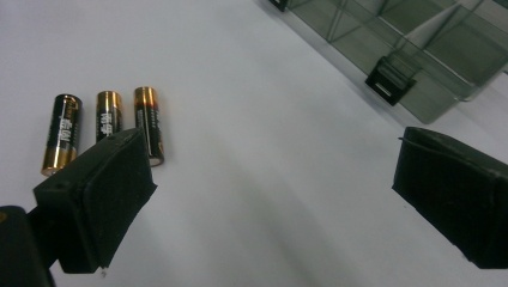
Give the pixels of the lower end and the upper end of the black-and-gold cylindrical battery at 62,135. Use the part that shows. 54,175 and 70,95
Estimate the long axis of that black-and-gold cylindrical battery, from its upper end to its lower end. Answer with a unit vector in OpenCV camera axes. (0.16, 0.88, -0.44)
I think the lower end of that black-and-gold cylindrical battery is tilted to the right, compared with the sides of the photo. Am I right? no
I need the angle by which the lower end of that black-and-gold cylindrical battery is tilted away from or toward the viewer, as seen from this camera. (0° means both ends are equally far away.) toward the viewer by 29°
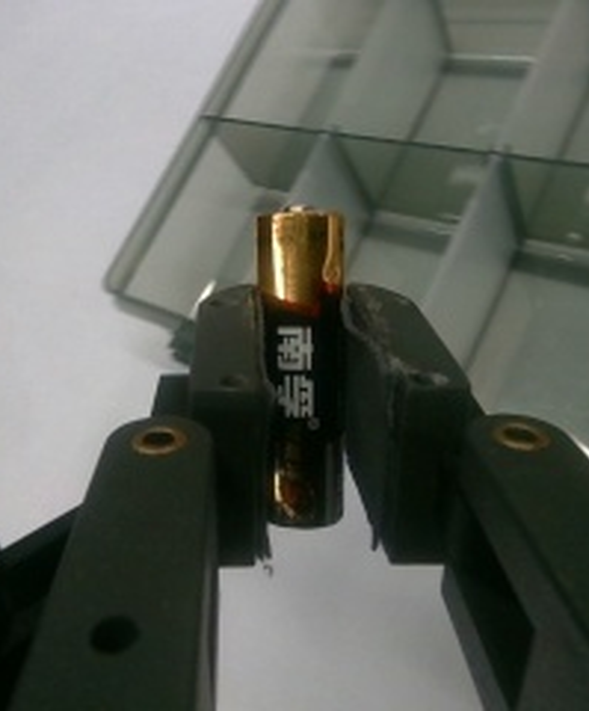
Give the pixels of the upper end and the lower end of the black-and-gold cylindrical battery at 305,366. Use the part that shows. 300,208 and 310,525
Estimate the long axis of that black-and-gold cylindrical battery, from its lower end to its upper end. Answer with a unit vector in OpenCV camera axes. (-0.03, -0.97, -0.25)
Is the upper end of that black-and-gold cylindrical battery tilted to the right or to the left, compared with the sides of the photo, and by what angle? to the left by 2°
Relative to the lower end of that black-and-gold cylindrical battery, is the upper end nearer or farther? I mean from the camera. nearer
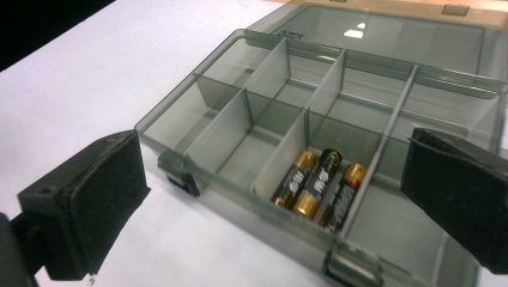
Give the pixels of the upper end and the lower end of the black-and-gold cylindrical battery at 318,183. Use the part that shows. 334,150 and 302,216
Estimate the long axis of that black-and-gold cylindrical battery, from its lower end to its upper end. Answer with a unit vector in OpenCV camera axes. (0.50, -0.72, 0.48)
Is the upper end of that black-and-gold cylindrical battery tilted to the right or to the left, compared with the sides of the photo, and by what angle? to the right by 26°
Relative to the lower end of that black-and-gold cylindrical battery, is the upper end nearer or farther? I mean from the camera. farther
